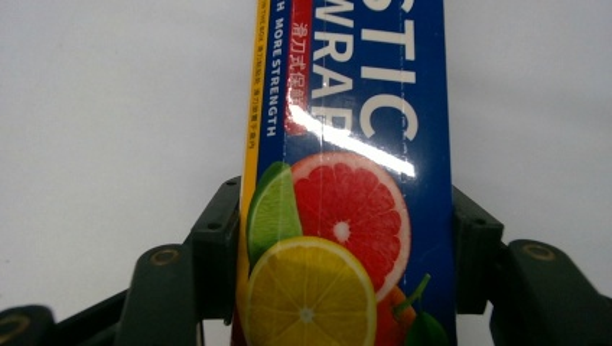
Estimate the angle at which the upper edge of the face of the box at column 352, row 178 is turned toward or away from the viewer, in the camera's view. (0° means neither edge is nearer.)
8° away from the viewer

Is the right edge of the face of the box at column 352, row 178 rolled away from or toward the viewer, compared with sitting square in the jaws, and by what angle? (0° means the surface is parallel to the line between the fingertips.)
1° toward the viewer

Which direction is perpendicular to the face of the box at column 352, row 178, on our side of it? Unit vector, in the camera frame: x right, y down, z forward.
x=-0.01, y=-0.16, z=-0.99

